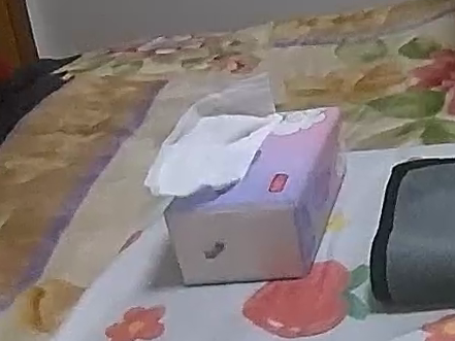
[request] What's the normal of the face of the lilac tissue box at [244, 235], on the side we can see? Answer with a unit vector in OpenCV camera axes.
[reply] x=-0.30, y=0.40, z=-0.86
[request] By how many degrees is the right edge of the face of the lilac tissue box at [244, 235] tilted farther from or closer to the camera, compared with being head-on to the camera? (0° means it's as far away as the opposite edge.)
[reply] Closer to the camera by 18 deg.
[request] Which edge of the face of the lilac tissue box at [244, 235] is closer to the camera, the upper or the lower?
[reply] The upper edge.
